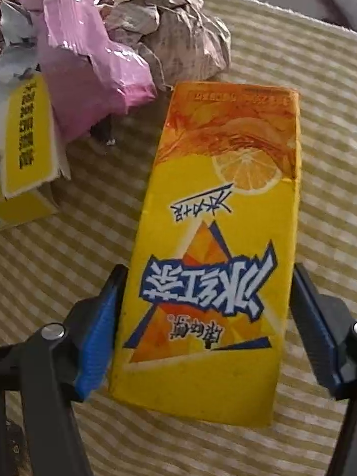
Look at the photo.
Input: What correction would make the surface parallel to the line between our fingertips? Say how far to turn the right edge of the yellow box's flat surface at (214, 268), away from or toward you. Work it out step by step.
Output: Normal (right, down, forward): (-0.18, -0.28, -0.94)
Line between the fingertips: (1.00, 0.01, -0.10)
Result: turn it 5° away from me
